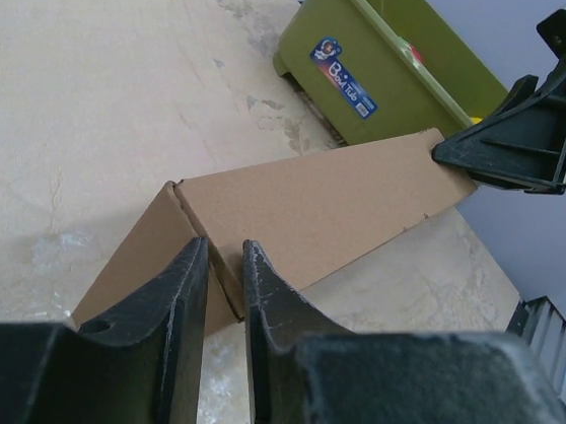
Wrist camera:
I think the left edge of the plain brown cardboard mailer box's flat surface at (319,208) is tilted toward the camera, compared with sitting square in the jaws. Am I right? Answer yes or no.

yes

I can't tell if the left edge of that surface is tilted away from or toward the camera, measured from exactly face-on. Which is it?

toward

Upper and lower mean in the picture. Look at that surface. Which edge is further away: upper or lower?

upper

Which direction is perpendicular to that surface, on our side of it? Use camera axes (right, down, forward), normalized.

x=0.57, y=-0.49, z=-0.66

